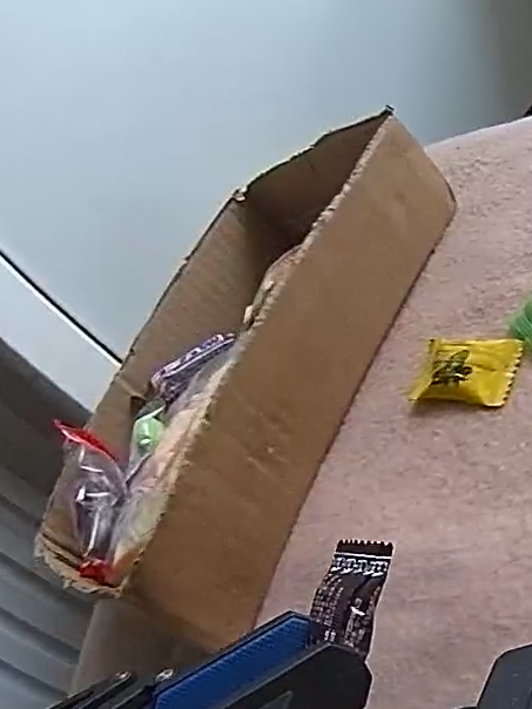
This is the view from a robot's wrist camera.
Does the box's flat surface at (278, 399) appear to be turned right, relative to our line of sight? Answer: Yep
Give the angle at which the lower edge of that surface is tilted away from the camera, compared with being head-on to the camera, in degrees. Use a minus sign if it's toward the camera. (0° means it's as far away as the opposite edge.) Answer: 3
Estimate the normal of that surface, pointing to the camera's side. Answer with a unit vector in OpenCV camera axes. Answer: (0.60, 0.01, -0.80)
